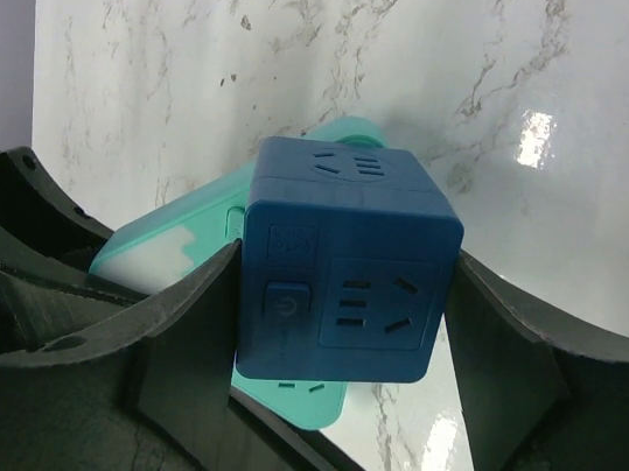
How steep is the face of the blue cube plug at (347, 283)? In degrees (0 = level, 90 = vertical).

47 degrees

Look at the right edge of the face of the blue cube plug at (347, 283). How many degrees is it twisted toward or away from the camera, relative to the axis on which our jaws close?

6 degrees away from the camera

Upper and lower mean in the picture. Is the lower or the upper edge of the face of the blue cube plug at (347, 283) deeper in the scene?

the lower edge

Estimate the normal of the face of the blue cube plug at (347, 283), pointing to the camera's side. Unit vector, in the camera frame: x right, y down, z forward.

x=0.04, y=0.45, z=-0.89

